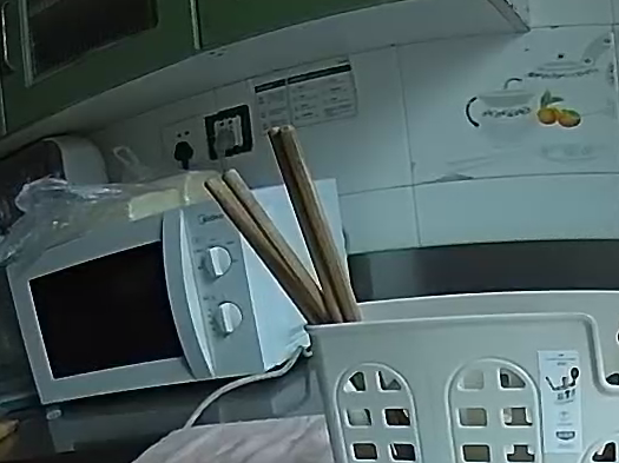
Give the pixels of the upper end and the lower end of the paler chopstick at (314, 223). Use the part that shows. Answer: (279, 125) and (350, 323)
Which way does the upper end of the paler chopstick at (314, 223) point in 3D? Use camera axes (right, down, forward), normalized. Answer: (-0.34, -0.94, -0.07)
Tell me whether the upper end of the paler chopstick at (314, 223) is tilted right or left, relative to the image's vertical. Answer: left
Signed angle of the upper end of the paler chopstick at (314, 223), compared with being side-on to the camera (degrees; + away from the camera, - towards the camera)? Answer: -4
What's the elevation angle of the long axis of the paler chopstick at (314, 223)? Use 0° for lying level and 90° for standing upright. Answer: 79 deg
